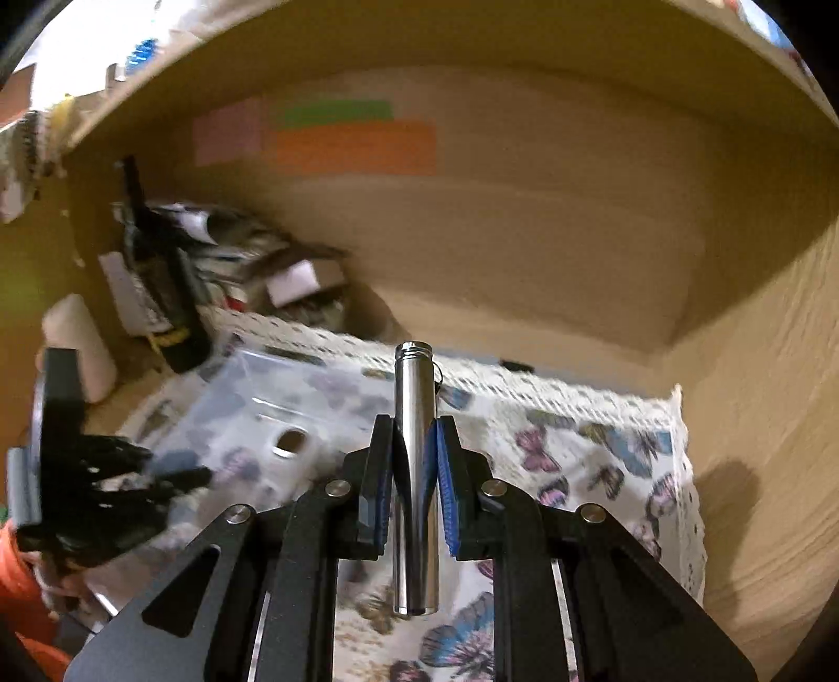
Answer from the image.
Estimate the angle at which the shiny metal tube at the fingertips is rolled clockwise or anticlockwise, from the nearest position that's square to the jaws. 2 degrees anticlockwise
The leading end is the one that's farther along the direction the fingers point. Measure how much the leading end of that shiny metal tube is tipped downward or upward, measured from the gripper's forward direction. 46 degrees up
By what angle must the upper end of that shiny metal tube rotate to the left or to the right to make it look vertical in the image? turn it 2 degrees right
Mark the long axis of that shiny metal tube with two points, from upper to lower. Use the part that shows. (411, 341) and (419, 614)
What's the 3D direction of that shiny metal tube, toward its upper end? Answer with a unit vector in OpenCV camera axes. [-0.04, -0.86, 0.51]
